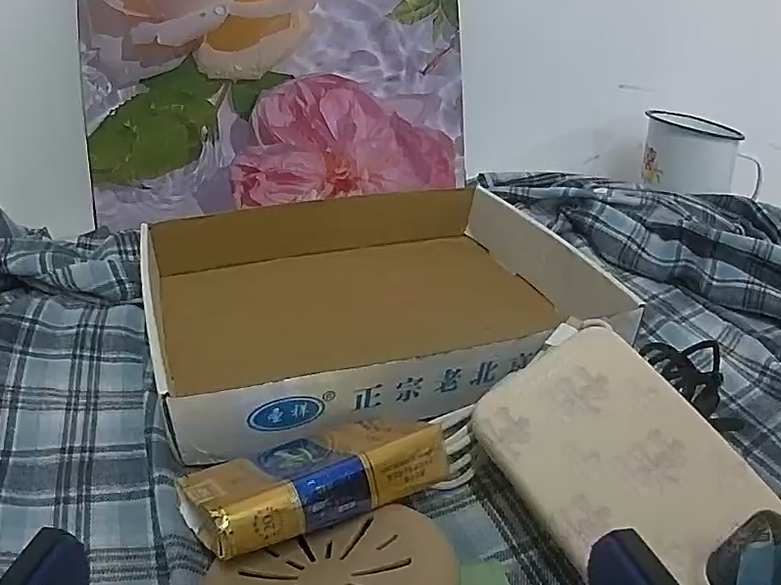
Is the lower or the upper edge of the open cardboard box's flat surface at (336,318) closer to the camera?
The lower edge.
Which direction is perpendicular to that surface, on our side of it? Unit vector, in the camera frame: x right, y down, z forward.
(0.06, -0.87, -0.50)
